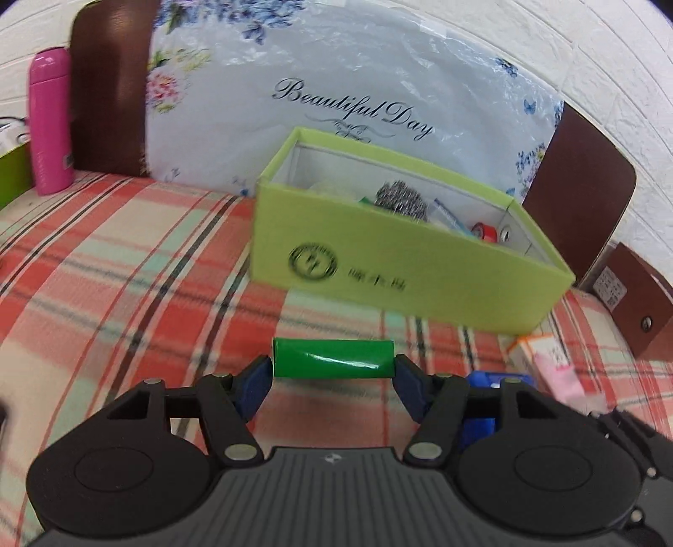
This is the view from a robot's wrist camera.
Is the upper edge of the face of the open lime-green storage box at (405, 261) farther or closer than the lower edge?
closer
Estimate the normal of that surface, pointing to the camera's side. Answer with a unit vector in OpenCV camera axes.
(-0.06, 0.65, -0.75)
